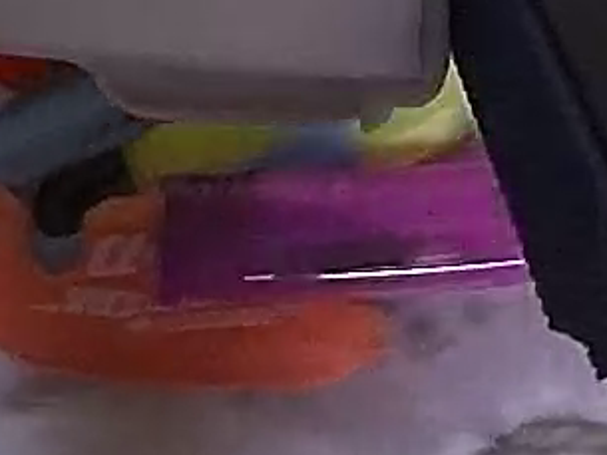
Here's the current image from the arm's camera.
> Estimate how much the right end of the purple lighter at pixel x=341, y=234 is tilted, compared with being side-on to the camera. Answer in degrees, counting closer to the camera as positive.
-5
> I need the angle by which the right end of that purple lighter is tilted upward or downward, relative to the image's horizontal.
3° upward
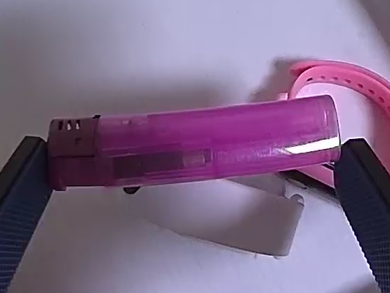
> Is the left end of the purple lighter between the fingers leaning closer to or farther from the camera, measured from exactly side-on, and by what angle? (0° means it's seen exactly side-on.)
0°
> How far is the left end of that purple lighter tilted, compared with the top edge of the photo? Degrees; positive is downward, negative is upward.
6
